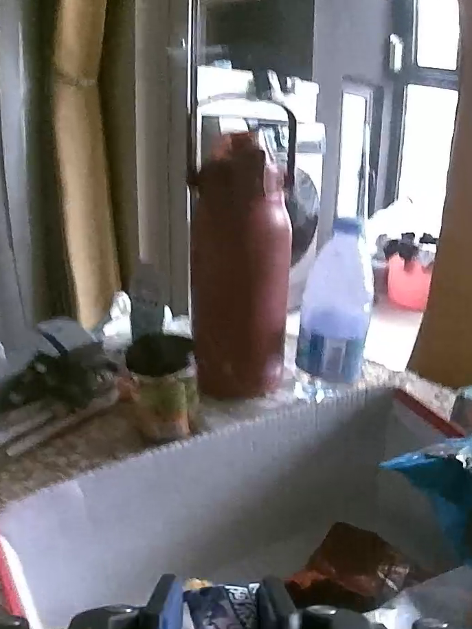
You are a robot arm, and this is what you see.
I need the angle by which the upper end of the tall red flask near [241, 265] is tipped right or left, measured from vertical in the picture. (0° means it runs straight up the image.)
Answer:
Right by 2°.
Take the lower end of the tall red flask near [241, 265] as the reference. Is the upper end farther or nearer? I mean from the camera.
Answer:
Nearer.
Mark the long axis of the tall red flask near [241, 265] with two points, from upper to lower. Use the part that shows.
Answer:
[244, 131] and [237, 401]
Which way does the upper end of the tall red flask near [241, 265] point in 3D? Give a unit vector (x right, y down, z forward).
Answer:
(0.03, -0.96, -0.26)
